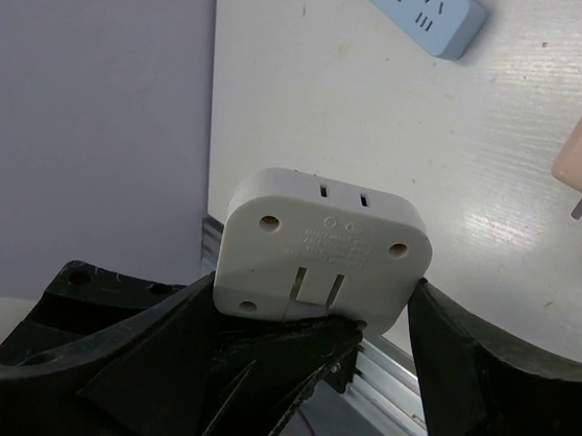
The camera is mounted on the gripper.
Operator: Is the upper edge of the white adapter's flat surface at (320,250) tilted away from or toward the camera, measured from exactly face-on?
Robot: toward
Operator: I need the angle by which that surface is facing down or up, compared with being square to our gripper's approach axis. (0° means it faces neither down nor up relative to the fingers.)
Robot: 15° up
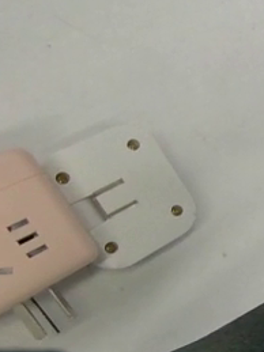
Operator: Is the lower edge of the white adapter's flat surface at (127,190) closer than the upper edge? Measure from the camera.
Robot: yes
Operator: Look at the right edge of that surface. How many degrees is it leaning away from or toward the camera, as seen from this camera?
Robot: 7° away
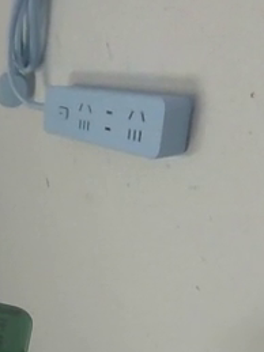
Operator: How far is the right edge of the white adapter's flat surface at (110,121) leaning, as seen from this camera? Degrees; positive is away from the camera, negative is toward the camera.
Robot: -54
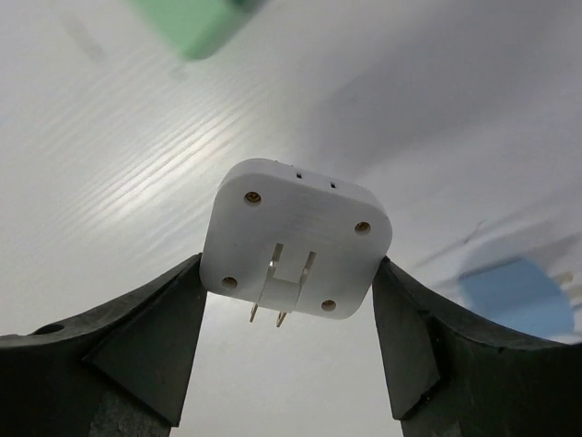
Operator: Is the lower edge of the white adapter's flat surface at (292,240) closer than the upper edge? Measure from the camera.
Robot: no
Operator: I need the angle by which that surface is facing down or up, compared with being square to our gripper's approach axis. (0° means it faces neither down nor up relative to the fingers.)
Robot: 21° up
